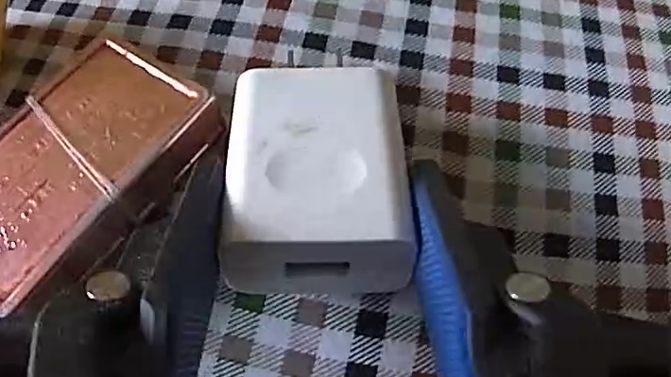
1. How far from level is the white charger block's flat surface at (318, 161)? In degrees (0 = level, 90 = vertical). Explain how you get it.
Normal (right, down, forward): x=0.00, y=-0.58, z=-0.81
Up: x=-0.01, y=-0.42, z=-0.91
Result: 11°
